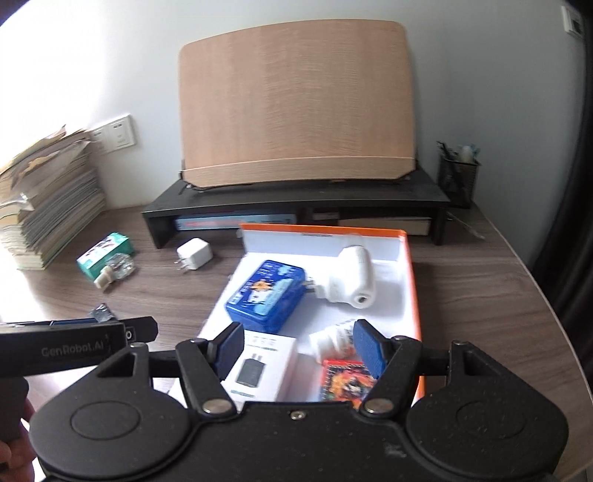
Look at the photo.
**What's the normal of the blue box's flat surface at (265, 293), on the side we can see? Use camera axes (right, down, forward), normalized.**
x=-0.10, y=-0.82, z=-0.57

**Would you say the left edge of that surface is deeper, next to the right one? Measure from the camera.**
yes

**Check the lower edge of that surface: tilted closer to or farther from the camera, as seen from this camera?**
closer to the camera

